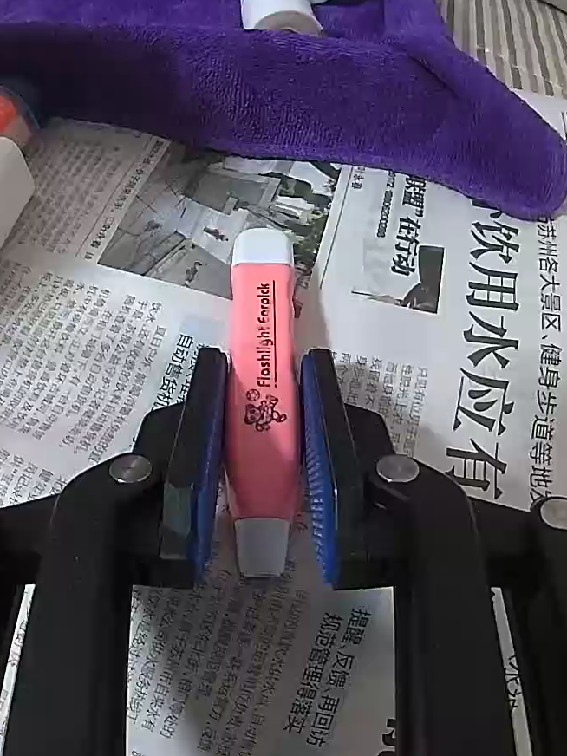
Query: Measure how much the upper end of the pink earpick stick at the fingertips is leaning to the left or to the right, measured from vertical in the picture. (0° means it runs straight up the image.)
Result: left by 1 deg
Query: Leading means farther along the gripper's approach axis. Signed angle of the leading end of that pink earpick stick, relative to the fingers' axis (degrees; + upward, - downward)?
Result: 36
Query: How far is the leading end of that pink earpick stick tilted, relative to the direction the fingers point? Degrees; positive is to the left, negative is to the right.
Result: 1
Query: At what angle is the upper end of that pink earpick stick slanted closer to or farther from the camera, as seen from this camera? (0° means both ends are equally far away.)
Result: farther by 24 deg
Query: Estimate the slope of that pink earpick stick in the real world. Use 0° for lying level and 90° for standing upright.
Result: 2 deg
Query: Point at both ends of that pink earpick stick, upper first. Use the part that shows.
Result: x=261, y=228 and x=264, y=577
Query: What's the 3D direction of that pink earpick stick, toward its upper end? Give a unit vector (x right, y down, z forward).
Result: [-0.03, -0.91, 0.40]
